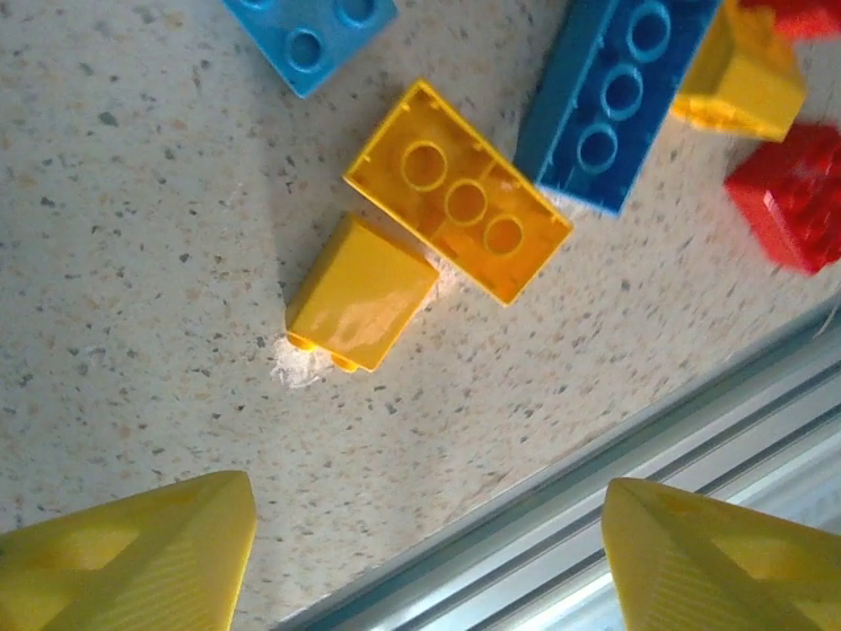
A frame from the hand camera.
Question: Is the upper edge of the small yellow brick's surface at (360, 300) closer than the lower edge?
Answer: Yep

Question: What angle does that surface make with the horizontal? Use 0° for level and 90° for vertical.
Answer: 1 deg

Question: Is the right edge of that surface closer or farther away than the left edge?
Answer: Farther away

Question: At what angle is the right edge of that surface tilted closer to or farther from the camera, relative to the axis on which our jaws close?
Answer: Farther by 16 deg

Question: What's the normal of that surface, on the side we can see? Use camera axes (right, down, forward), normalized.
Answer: (0.25, 0.39, -0.88)

